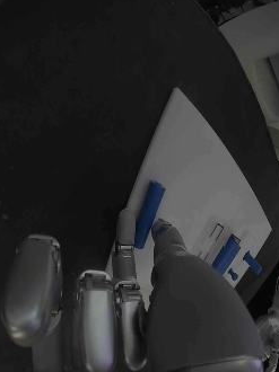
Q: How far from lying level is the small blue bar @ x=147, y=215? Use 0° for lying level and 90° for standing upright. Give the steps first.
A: Ends: upper x=158, y=182; lower x=136, y=248
Axis, lower to upper (right, down, forward): [0.35, -0.93, -0.12]
Up: [0.38, 0.30, -0.87]
Result: 2°
